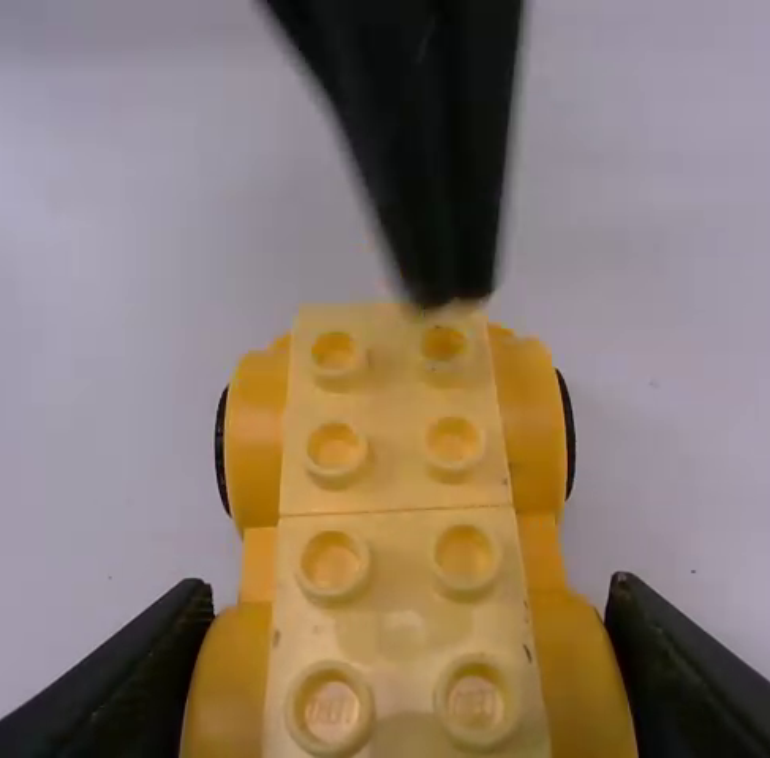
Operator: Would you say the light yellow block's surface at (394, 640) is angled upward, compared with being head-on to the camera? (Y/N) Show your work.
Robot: Normal (right, down, forward): x=-0.04, y=-0.53, z=-0.85
Result: Y
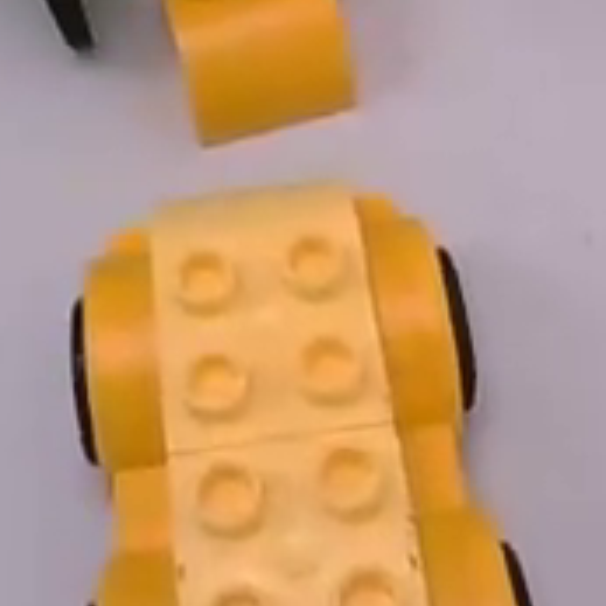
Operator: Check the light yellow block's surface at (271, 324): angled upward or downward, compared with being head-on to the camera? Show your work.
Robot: Normal (right, down, forward): x=-0.05, y=-0.44, z=-0.90
Result: up
